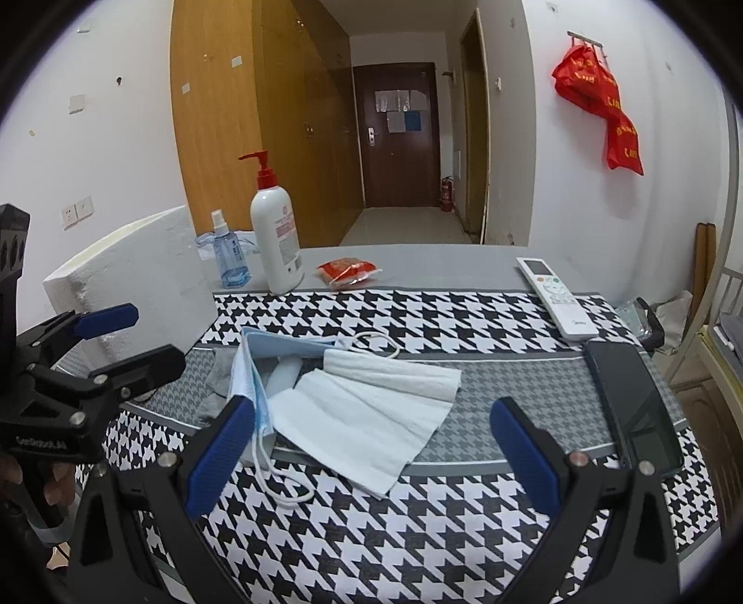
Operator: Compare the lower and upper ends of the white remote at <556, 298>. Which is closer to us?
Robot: Lower.
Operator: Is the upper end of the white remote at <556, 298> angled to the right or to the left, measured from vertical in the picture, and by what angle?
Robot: 35 degrees left.
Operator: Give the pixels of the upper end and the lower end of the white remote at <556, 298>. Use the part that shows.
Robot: <522, 253> and <587, 345>
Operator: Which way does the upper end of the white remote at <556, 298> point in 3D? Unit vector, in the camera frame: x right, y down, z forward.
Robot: [0.12, -0.54, 0.83]
